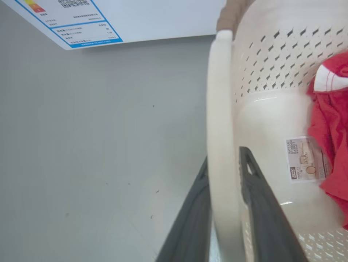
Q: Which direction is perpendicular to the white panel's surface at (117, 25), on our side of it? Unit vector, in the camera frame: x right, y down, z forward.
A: x=0.07, y=0.97, z=-0.22
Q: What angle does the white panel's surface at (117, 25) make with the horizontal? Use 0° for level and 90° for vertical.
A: 89°
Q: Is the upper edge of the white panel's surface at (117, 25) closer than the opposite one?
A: Yes
